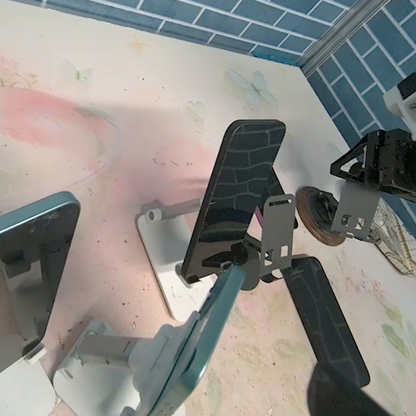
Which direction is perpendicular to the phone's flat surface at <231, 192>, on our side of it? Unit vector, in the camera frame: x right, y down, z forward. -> [0.59, 0.55, -0.60]
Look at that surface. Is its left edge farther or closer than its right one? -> Closer.
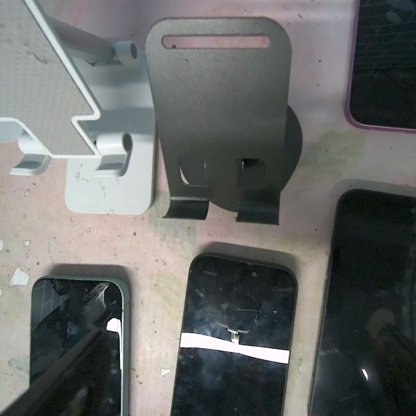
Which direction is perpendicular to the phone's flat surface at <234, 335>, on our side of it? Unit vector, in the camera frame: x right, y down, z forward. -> [-0.23, 0.04, -0.97]
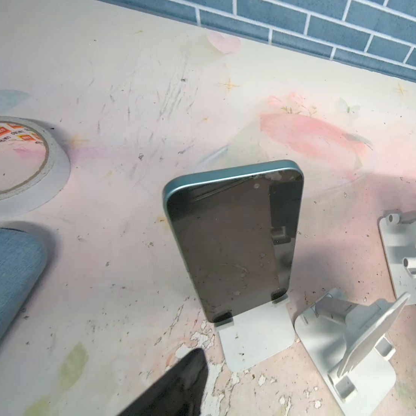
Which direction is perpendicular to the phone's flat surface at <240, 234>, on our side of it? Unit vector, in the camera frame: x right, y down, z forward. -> [0.18, 0.69, -0.70]
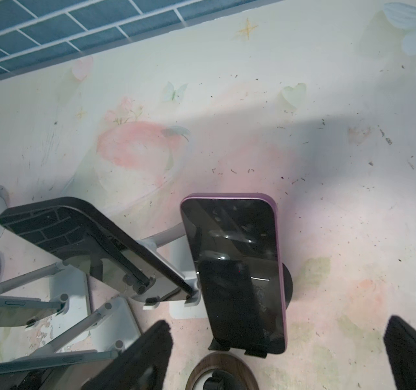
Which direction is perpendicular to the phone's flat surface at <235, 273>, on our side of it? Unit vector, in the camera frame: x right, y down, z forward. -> [-0.47, 0.36, -0.81]
